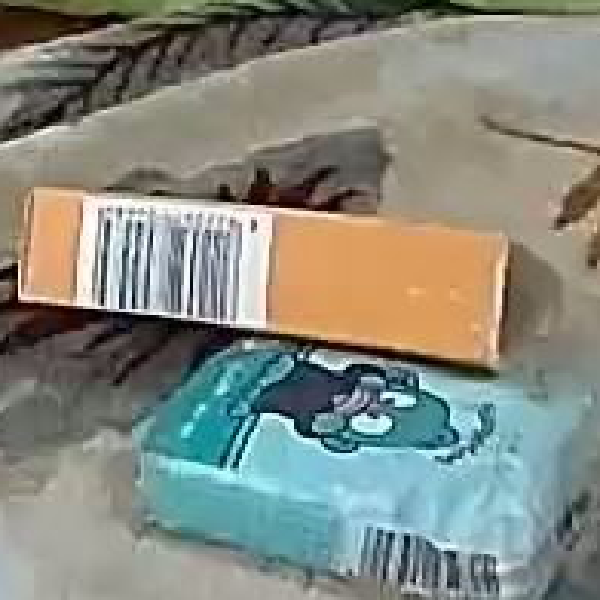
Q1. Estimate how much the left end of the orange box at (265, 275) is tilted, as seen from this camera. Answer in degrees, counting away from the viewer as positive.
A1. 23

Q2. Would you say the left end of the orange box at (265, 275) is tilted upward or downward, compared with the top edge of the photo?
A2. Upward

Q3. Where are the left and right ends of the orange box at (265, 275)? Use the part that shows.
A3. (16, 242) and (512, 312)

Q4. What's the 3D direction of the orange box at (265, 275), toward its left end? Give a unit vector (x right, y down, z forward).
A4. [-0.92, -0.13, 0.36]

